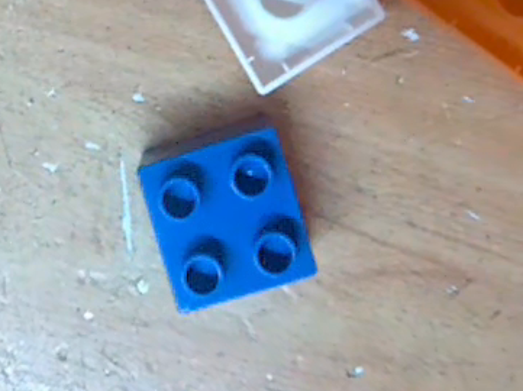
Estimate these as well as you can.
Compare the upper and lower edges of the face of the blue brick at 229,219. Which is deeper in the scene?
lower

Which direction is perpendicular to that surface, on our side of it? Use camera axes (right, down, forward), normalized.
(0.06, 0.19, -0.98)

